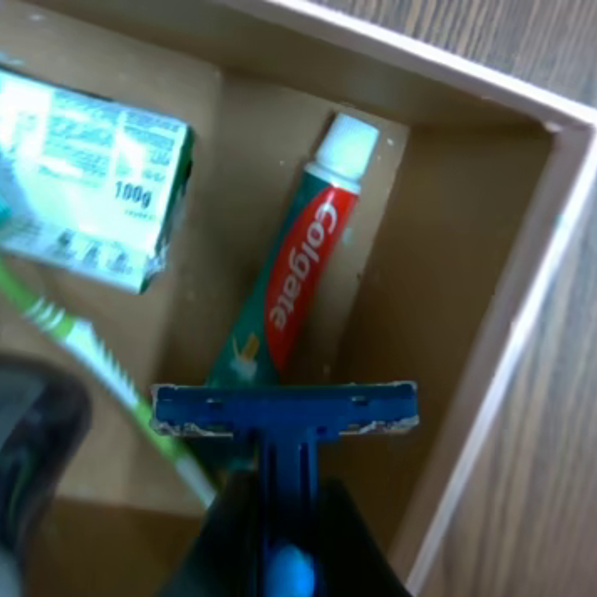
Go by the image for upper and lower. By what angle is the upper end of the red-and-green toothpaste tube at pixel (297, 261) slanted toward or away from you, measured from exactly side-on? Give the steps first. Ends: upper (360, 120); lower (236, 396)
Axis, lower to upper (right, down, forward): x=0.41, y=-0.89, z=-0.19
Result: 8° toward me
